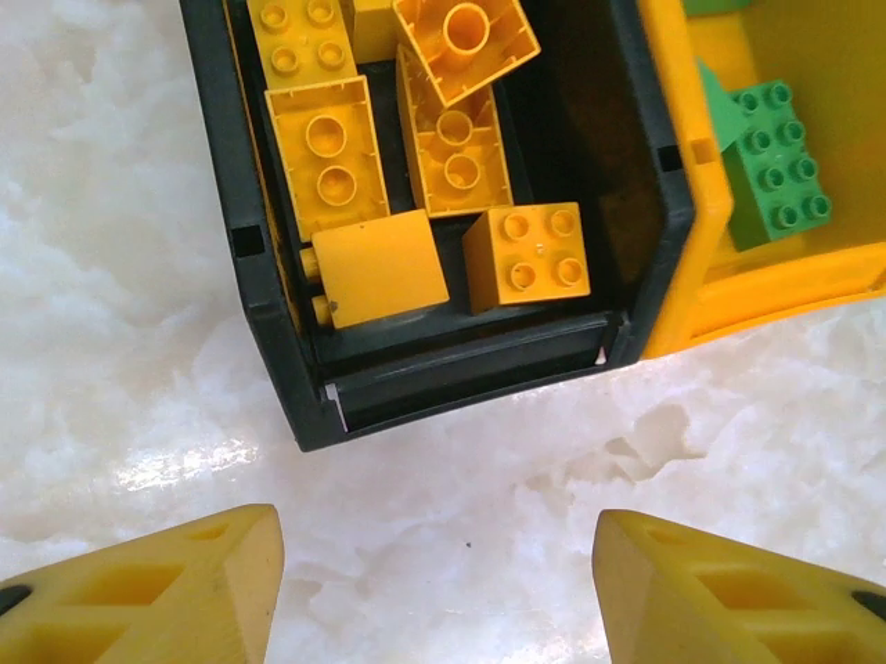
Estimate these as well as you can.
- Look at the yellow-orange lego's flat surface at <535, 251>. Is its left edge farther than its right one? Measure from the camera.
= No
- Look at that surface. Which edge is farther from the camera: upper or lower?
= Upper
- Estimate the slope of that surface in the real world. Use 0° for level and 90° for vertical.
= 3°
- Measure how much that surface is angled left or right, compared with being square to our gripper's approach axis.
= Right by 9°
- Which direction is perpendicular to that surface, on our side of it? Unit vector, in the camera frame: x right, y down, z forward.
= [0.15, -0.08, -0.99]
